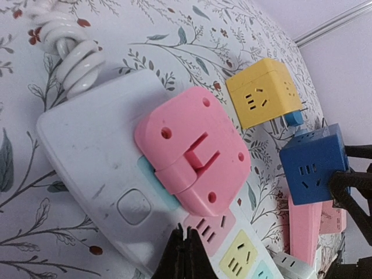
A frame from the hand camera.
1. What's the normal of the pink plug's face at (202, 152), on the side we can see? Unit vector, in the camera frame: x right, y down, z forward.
[0.58, -0.25, -0.78]
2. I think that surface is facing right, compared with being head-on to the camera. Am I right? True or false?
true
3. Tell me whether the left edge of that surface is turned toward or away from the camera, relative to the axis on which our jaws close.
toward
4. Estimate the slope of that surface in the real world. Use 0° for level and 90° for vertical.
2°
